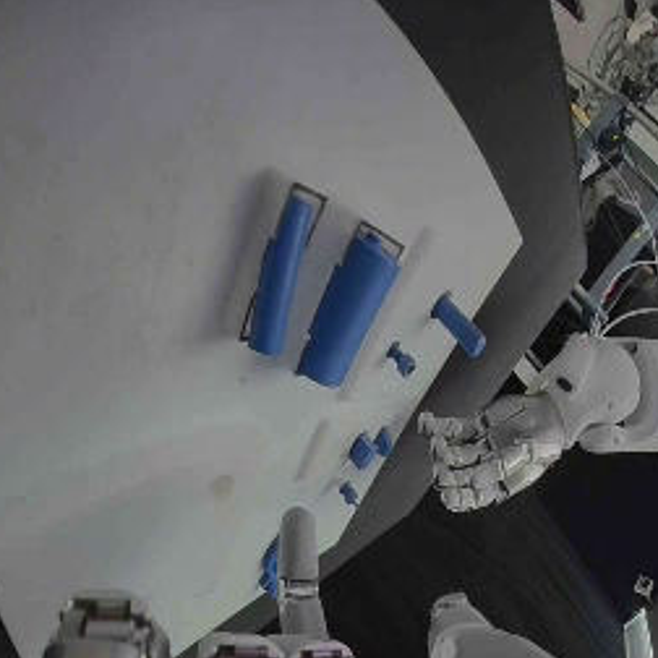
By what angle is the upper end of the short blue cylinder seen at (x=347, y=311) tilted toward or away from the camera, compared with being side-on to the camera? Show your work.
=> Ends: upper (x=382, y=241); lower (x=315, y=382)
Axis, lower to upper (right, down, forward): x=0.45, y=-0.84, z=-0.29
Result: Toward by 14°
